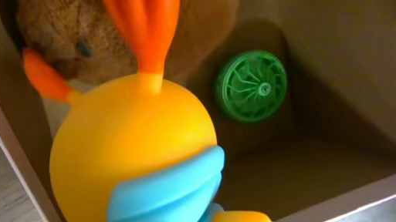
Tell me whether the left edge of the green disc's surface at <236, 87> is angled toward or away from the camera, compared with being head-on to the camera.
Toward.

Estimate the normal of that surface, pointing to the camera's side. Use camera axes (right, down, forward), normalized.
[0.31, 0.15, -0.94]

